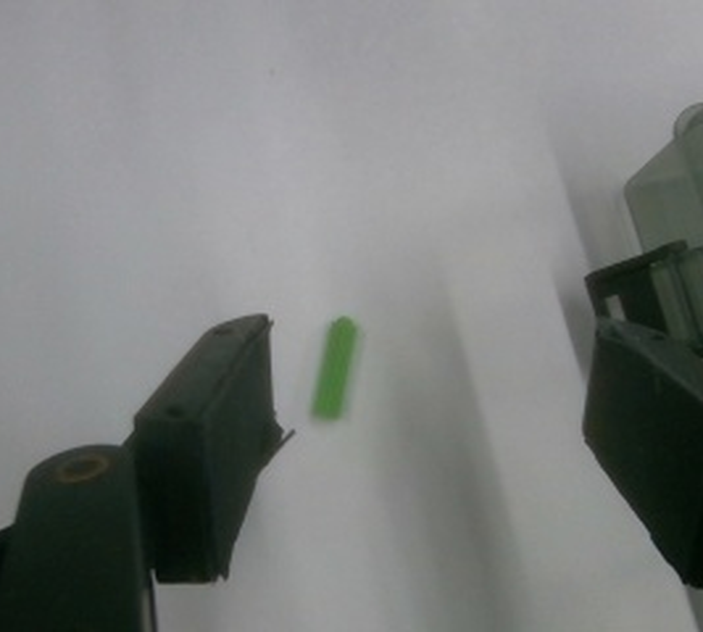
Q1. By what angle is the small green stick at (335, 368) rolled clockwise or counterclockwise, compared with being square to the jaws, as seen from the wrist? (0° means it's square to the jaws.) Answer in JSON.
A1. {"direction": "clockwise", "degrees": 12}

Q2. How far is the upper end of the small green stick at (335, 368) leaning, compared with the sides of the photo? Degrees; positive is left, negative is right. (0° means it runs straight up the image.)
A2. -11

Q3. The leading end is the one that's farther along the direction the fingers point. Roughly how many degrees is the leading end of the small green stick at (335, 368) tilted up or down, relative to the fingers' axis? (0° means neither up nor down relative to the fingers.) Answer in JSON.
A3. {"direction": "up", "degrees": 66}

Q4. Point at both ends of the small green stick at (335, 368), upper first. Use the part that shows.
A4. (346, 316) and (325, 421)

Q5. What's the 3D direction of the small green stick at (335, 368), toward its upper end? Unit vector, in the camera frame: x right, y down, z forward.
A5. [0.19, -0.98, 0.10]

